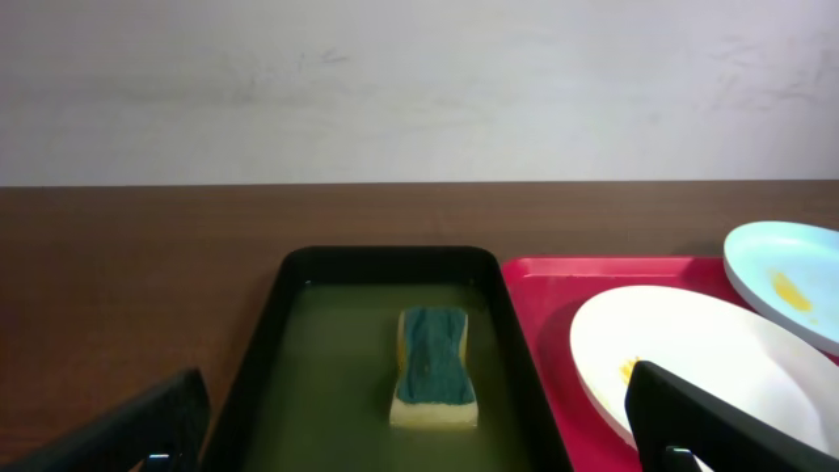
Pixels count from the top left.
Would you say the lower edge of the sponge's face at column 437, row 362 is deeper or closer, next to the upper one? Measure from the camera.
Closer.
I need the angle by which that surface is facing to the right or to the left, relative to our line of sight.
6° right.
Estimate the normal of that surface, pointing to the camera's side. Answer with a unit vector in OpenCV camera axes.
x=0.05, y=-0.83, z=-0.55
